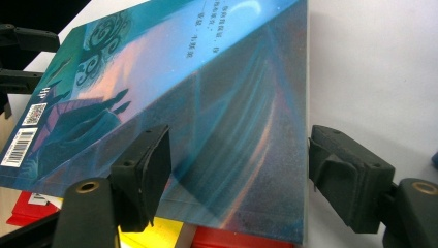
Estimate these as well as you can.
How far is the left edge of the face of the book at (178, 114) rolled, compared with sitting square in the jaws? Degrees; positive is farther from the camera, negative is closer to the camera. 22
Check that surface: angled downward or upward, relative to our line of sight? up
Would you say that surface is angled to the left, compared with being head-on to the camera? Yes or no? yes
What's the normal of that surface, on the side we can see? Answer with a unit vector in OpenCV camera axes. x=-0.37, y=-0.41, z=-0.83
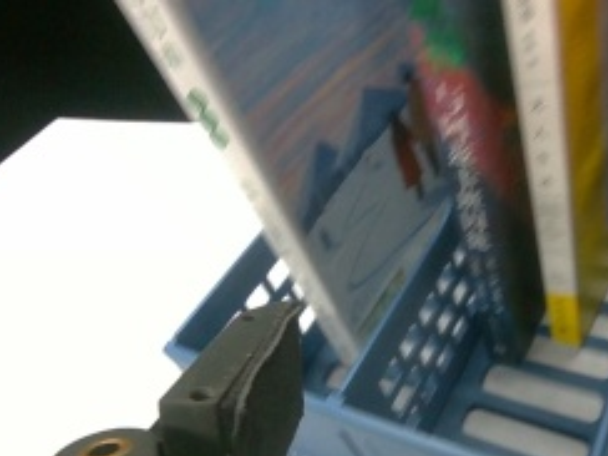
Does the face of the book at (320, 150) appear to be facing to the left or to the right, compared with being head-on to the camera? right
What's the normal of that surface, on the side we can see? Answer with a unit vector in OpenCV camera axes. x=0.73, y=0.12, z=-0.67
